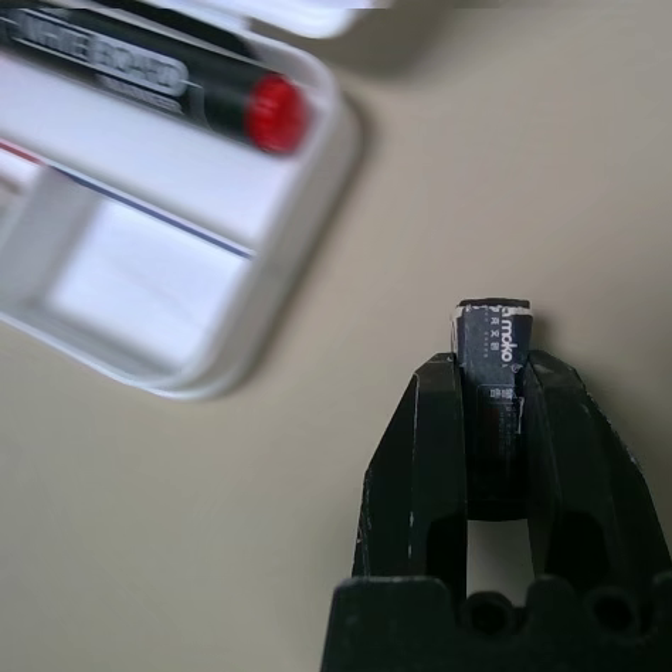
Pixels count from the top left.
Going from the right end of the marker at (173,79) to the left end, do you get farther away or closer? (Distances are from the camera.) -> Farther away
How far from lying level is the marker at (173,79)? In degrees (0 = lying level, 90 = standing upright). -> 1 degree
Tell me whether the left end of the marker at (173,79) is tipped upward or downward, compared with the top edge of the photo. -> Up
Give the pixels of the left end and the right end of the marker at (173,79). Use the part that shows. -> (0,15) and (306,126)
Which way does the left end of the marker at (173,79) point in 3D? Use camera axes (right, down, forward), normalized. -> x=-0.85, y=-0.38, z=0.36
